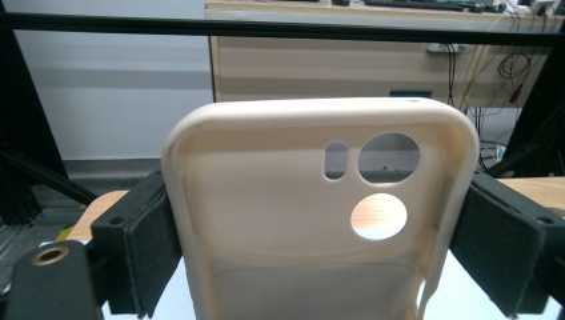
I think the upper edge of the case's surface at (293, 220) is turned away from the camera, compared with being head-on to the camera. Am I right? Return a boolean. false
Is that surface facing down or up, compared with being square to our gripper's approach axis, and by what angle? down by 5 deg
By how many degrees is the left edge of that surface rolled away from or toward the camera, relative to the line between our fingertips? toward the camera by 3 deg
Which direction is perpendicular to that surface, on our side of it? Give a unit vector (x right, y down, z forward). x=0.05, y=0.39, z=-0.92
